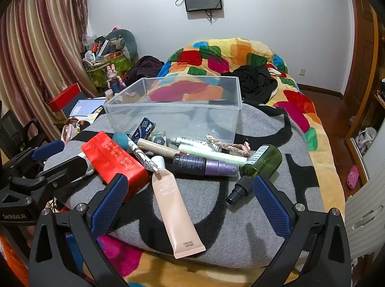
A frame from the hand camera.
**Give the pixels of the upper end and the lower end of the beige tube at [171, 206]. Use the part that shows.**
[156, 155] and [190, 255]

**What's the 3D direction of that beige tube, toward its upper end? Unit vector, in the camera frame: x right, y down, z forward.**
(-0.35, -0.59, 0.72)

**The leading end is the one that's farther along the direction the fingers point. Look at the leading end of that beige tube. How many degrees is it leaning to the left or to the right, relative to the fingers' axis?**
Left by 21°.

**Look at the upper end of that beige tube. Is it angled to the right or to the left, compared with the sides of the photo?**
Left.

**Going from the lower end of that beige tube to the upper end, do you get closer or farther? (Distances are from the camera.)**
Farther.

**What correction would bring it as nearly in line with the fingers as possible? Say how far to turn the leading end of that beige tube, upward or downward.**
Turn it down by 21°.

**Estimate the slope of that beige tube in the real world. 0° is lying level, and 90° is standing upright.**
1°.

